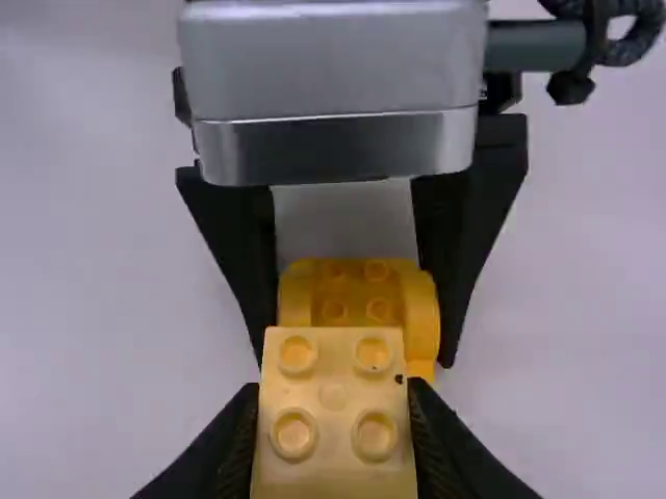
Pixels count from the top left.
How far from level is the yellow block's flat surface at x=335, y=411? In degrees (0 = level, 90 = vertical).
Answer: 2°
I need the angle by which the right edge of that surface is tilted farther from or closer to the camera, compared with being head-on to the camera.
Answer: farther by 1°
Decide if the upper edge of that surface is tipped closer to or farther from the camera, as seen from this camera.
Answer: farther
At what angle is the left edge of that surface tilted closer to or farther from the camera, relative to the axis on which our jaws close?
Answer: closer by 2°
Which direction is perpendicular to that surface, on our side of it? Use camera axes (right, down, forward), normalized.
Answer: (0.02, -0.50, -0.86)
